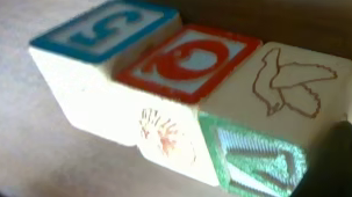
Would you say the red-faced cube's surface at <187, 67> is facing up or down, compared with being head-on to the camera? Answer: Up
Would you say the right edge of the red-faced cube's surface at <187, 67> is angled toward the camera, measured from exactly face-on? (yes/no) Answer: Yes
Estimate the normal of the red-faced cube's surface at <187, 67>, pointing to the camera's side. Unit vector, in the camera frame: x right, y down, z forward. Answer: (-0.27, -0.72, -0.64)
